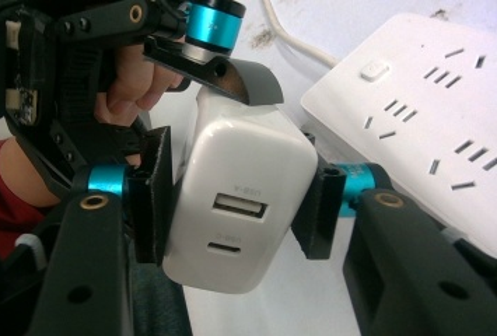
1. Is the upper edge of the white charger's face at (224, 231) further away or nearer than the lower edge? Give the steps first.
Normal (right, down, forward): x=0.06, y=0.43, z=-0.90
Result: Nearer
